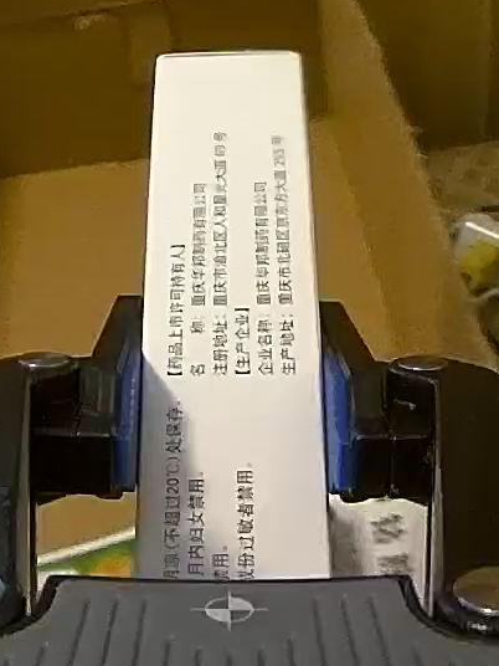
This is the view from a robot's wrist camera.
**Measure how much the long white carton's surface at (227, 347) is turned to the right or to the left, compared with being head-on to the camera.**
Left by 2°

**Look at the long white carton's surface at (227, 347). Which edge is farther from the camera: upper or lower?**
Upper

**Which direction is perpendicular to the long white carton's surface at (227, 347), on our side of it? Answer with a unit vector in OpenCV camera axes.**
x=-0.01, y=-0.43, z=-0.90

